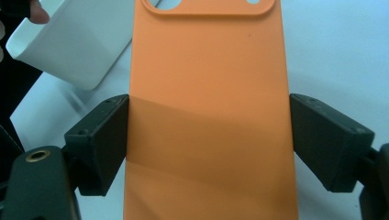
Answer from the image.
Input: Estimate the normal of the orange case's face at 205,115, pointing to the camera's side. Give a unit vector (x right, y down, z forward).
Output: [0.04, -0.06, -1.00]
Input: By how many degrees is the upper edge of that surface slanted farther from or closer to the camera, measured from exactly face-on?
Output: Farther by 2°.
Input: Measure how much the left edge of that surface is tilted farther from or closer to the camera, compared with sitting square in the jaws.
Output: Closer by 2°.
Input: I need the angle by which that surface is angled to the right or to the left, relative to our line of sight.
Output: Right by 5°.
